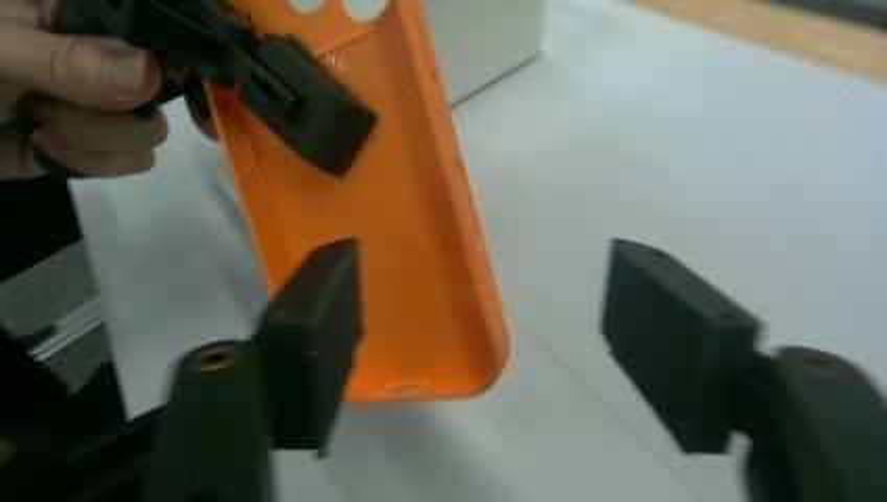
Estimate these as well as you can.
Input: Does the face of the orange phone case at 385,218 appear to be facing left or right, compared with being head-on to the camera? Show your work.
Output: Normal (right, down, forward): [-0.42, 0.25, -0.87]
Result: left
